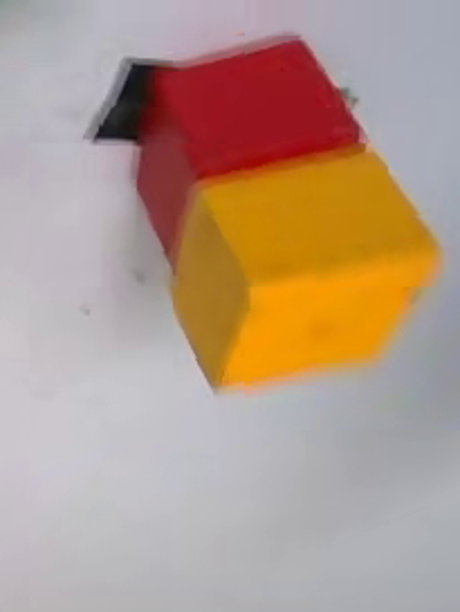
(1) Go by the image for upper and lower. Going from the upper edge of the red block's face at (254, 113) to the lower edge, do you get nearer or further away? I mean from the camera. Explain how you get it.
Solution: Normal (right, down, forward): (0.16, -0.65, -0.74)
Result: Nearer
